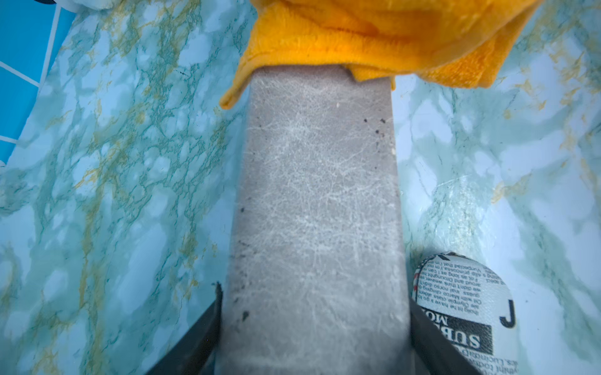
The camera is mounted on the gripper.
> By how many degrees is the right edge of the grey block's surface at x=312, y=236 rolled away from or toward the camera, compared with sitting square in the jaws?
2° away from the camera
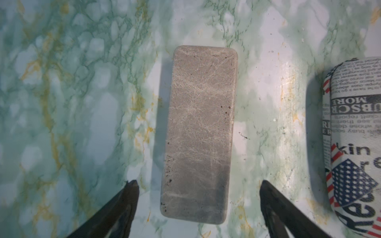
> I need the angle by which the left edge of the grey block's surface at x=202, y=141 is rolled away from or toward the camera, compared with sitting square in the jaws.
5° away from the camera
